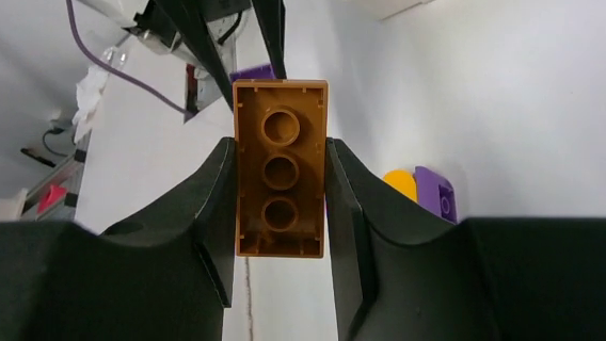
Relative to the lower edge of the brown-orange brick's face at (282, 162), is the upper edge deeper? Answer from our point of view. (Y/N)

N

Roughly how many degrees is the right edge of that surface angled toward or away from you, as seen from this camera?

4 degrees toward

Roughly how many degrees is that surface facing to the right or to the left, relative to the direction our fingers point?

3 degrees left

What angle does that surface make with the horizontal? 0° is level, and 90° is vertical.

57 degrees

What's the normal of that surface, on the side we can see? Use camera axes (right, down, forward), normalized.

(-0.01, 0.42, -0.91)

